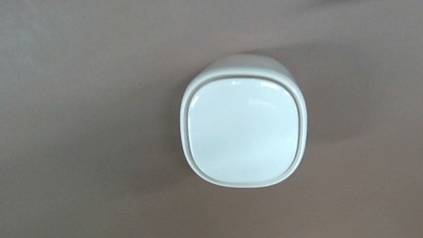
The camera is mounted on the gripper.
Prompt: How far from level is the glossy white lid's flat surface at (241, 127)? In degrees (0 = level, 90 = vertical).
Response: 7 deg.

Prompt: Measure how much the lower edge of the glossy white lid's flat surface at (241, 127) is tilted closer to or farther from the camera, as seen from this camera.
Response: 27 deg farther.

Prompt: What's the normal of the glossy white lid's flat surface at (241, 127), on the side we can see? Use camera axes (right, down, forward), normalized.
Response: (-0.10, 0.43, -0.90)

